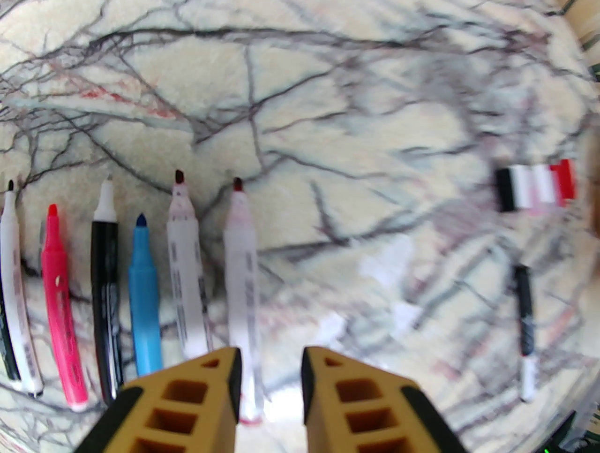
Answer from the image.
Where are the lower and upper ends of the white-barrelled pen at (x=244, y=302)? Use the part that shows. (x=255, y=422) and (x=236, y=177)
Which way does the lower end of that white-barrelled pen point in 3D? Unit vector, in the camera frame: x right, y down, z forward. x=0.08, y=0.99, z=-0.08
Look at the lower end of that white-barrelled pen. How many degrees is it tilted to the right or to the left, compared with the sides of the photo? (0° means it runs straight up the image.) to the right by 5 degrees
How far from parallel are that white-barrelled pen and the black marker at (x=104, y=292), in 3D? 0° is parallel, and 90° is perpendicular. 5 degrees
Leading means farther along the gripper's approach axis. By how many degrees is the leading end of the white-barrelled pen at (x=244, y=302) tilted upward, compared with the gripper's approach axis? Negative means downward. 54
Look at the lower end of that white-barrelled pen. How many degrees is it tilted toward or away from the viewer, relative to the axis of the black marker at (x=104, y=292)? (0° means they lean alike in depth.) toward the viewer by 2 degrees
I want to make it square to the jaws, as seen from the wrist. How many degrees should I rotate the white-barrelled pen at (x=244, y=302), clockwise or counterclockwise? turn it clockwise by 5 degrees
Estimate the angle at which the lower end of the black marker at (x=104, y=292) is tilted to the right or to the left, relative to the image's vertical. to the right by 2 degrees
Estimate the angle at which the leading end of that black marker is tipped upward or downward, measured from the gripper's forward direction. upward by 55 degrees
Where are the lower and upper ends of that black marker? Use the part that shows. (x=116, y=404) and (x=108, y=176)
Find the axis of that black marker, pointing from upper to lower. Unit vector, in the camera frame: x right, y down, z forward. x=-0.01, y=1.00, z=-0.06
